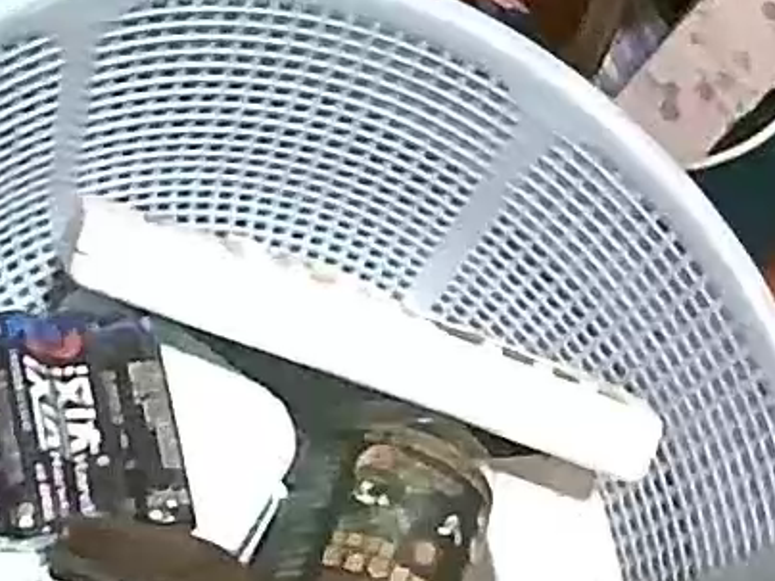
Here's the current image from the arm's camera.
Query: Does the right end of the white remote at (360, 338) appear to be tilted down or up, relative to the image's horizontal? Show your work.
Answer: Ends: right (657, 456); left (54, 231)
Result: Down
